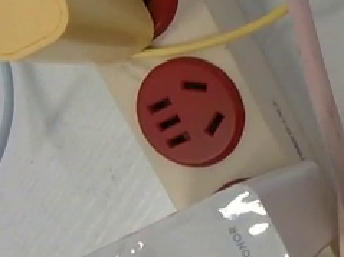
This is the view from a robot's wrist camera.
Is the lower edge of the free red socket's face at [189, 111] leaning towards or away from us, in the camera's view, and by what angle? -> away by 6 deg
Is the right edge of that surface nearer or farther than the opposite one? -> nearer
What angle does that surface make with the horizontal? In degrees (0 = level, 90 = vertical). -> 2 deg
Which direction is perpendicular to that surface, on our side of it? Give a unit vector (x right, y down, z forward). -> (-0.44, 0.12, -0.89)
